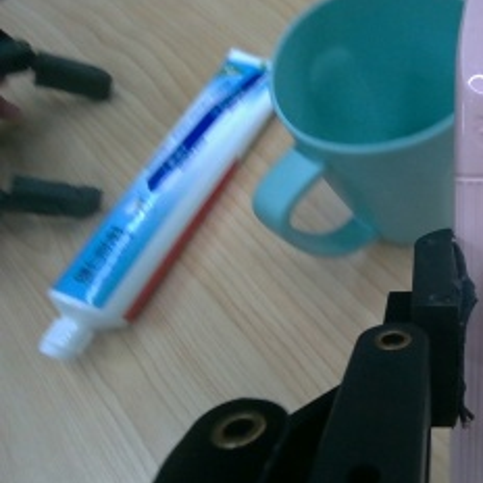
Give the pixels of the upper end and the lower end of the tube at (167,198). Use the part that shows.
(263,61) and (56,358)
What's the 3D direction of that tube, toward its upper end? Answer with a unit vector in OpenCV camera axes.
(0.46, -0.85, 0.26)
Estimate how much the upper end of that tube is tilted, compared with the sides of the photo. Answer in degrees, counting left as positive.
-35
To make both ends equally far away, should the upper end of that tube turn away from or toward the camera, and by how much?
turn it toward the camera by 17 degrees
